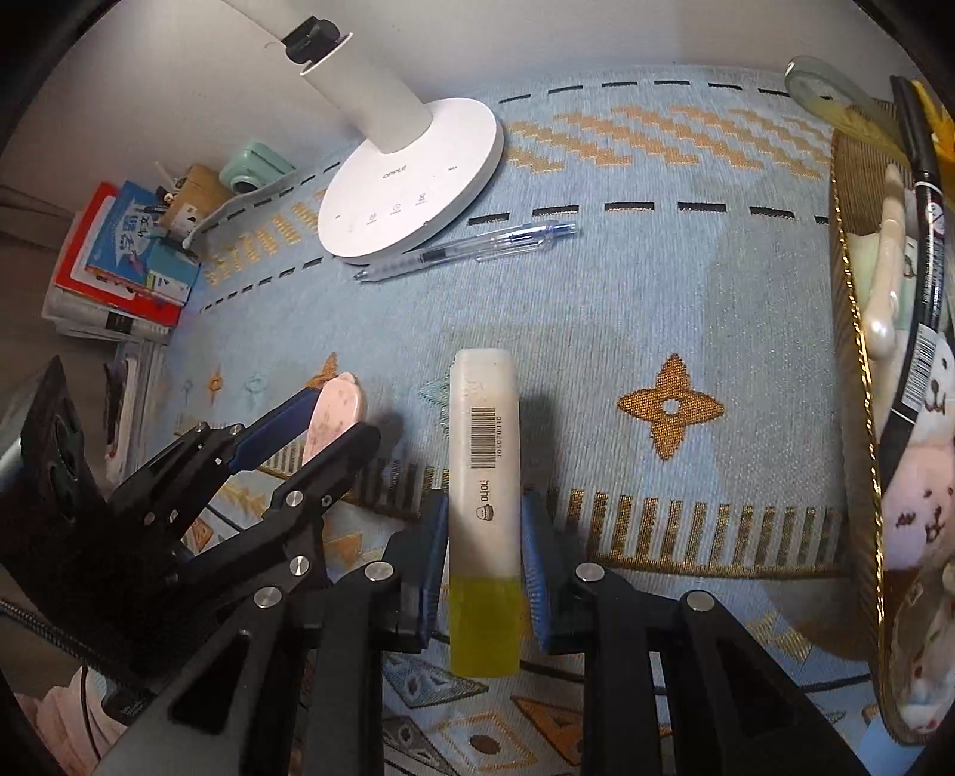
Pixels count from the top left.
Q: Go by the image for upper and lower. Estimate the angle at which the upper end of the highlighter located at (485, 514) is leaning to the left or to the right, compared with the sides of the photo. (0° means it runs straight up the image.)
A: 0°
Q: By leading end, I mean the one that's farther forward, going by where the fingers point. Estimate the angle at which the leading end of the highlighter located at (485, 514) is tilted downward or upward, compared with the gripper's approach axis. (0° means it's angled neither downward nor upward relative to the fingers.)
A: 60° upward
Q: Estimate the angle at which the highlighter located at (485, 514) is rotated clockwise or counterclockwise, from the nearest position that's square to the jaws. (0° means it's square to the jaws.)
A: 1° counterclockwise
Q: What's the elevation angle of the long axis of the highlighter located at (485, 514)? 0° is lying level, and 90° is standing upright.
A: 5°
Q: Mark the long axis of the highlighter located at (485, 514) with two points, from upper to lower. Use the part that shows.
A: (483, 348) and (486, 678)
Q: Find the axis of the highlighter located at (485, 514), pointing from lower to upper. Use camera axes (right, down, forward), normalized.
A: x=0.00, y=-0.95, z=0.32
